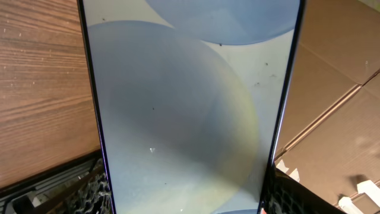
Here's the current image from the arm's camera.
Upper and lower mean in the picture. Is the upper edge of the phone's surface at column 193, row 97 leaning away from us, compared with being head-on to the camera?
No
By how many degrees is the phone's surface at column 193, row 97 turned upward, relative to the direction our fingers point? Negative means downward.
5
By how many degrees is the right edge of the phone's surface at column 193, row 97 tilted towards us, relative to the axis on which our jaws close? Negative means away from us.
0
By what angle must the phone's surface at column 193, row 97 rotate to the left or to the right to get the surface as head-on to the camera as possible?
Turn it left by 1°
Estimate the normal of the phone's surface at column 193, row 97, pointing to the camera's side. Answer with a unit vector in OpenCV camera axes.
x=0.00, y=0.36, z=-0.93
